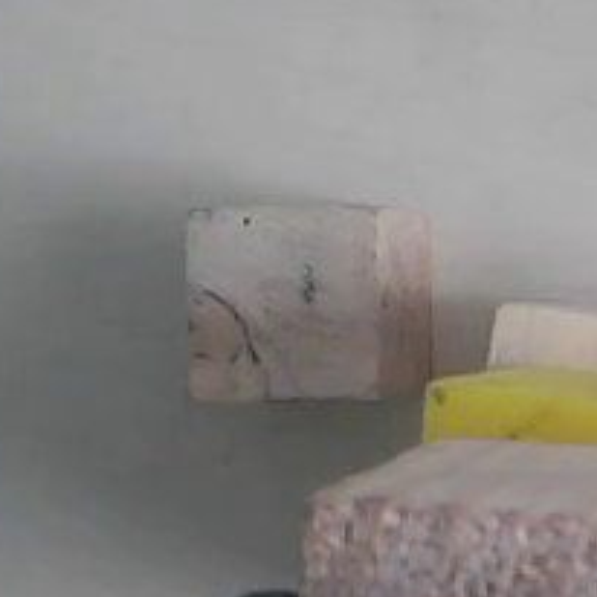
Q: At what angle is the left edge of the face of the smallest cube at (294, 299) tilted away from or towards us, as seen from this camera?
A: 23° away.
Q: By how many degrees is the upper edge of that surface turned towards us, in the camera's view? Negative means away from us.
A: -2
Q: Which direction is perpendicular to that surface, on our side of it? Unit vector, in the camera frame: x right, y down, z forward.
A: [-0.39, -0.03, -0.92]
